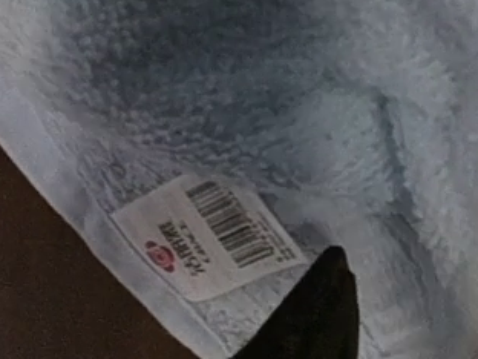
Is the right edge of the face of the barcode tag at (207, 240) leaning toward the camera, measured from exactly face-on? yes
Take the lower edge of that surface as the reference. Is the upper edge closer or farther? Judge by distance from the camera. closer
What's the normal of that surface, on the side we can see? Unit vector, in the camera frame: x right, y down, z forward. [-0.40, 0.54, -0.73]
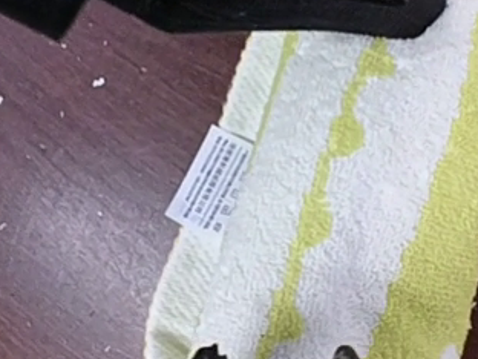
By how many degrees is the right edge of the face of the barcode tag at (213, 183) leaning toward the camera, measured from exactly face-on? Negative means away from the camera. 31
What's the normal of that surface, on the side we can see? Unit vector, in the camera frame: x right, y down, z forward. [-0.46, -0.17, -0.87]
